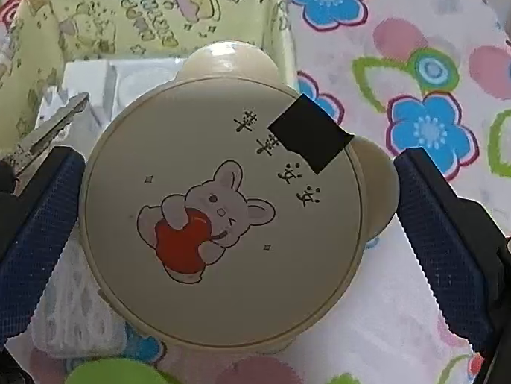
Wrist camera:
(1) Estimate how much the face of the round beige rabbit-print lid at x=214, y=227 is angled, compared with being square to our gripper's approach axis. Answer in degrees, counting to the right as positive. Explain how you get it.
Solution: Normal (right, down, forward): [-0.01, -0.03, -1.00]
Fingers: [-0.03, -0.57, 0.82]
Result: -3
